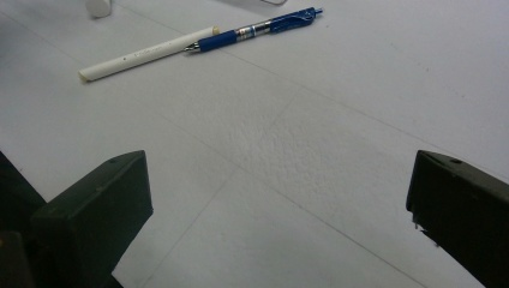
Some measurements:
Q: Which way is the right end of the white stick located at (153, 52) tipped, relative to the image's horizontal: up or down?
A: up
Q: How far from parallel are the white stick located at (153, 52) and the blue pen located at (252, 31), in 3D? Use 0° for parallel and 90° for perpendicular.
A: 4°
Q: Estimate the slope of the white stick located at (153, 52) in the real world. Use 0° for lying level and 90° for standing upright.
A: 1°
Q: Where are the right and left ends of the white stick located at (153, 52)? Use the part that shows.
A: (218, 29) and (81, 78)
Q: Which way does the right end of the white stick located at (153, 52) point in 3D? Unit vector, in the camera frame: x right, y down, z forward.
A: x=0.94, y=-0.35, z=0.04
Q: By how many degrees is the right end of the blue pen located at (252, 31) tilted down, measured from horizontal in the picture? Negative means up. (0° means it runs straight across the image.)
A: -15
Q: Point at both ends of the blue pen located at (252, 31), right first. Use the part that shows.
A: (322, 12) and (185, 50)
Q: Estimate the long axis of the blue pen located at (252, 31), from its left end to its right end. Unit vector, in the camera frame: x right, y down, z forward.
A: x=0.96, y=-0.28, z=0.05
